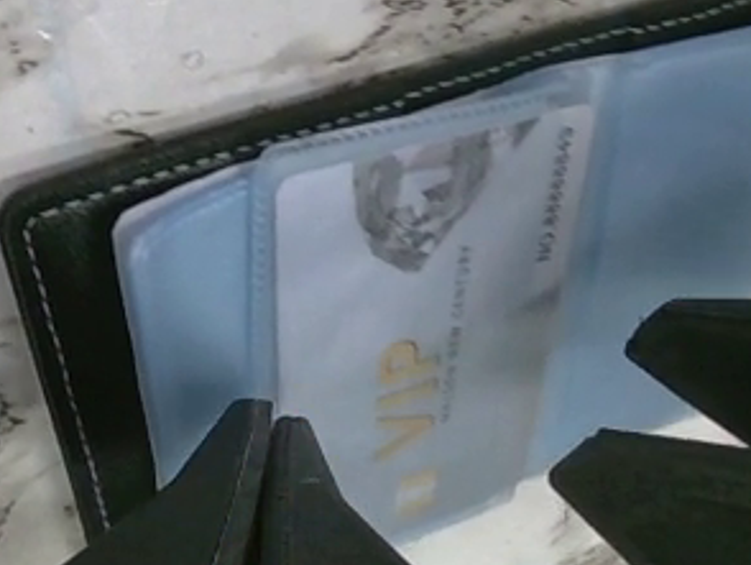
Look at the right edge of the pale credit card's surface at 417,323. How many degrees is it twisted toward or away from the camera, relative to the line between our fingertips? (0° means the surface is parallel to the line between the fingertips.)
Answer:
Away by 27°.
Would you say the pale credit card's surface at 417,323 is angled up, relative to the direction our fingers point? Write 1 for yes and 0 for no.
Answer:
1
